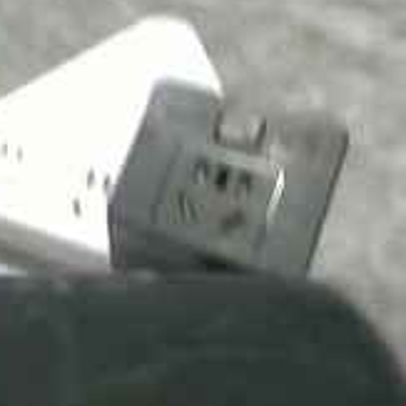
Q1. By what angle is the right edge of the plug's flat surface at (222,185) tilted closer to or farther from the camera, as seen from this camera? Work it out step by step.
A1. Normal (right, down, forward): [0.05, -0.40, -0.92]
Result: Farther from the camera by 4 deg.

